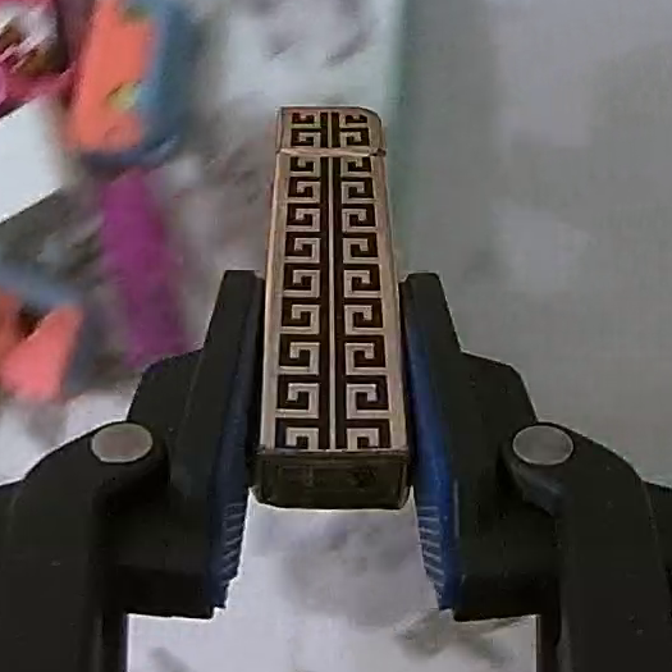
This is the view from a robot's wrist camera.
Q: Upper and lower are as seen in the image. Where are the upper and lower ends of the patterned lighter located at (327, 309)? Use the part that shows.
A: (323, 107) and (330, 509)
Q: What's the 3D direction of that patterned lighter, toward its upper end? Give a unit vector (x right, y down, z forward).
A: [-0.02, -0.73, 0.68]
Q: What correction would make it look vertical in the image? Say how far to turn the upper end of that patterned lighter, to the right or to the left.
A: turn it to the right by 1°
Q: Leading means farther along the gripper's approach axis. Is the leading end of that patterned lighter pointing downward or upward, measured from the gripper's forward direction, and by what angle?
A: upward by 14°
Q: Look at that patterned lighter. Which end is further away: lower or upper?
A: the upper end
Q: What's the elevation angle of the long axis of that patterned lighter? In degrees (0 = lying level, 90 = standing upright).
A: 31°
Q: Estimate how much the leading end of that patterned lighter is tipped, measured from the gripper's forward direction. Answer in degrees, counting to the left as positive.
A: 0
